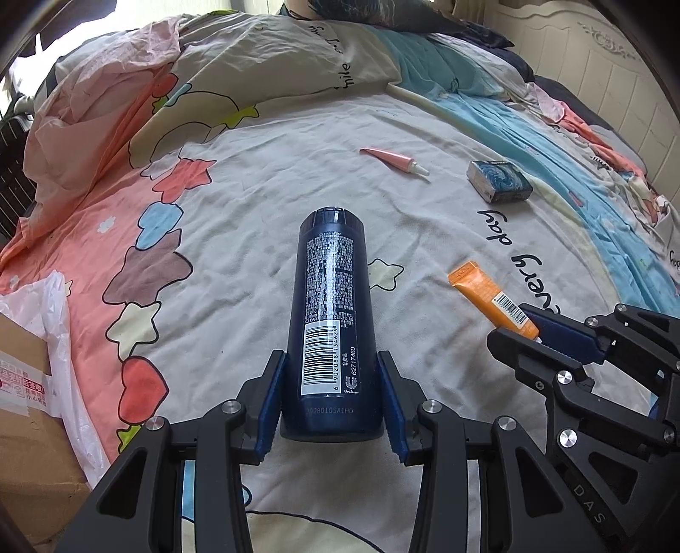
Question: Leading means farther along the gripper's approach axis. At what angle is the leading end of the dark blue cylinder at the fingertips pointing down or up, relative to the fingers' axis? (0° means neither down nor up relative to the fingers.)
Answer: Up by 41 deg

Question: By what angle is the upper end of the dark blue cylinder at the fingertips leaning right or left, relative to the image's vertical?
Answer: 0 deg

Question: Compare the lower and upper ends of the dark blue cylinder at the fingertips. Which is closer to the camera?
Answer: Lower

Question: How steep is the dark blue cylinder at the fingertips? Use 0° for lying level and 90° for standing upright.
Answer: 5 deg

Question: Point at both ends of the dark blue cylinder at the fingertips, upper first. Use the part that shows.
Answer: [331, 207] and [330, 441]

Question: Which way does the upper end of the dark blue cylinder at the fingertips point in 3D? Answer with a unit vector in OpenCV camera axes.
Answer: [-0.01, -0.80, 0.60]

